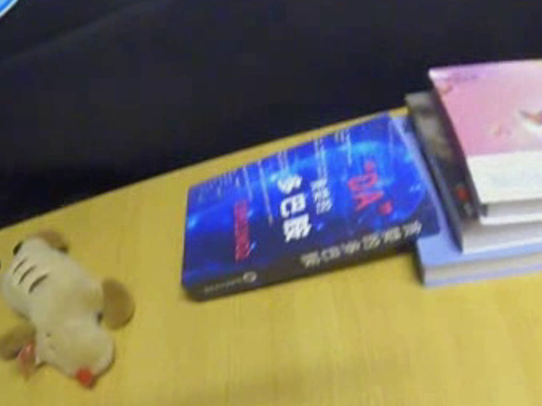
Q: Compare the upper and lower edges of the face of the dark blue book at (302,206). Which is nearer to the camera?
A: lower
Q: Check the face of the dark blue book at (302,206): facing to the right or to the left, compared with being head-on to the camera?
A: left
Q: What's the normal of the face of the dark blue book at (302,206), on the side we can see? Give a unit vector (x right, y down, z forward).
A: x=-0.41, y=-0.68, z=-0.61
